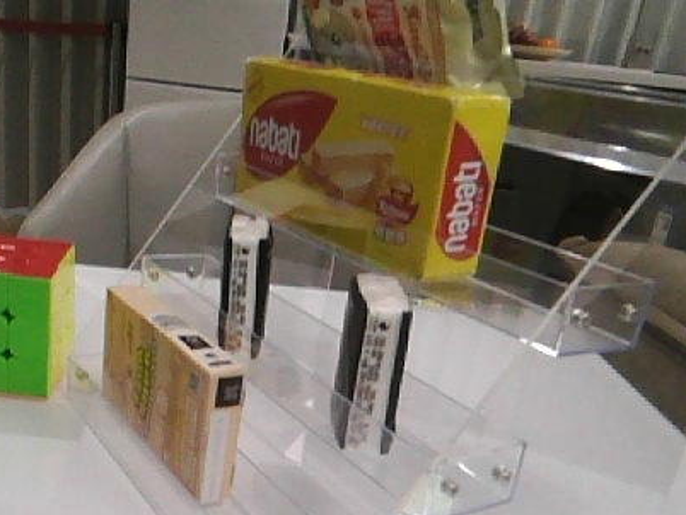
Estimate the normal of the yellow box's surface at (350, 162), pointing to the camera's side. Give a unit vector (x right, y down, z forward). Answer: [-0.79, 0.08, -0.61]
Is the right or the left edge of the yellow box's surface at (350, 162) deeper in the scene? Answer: The left edge
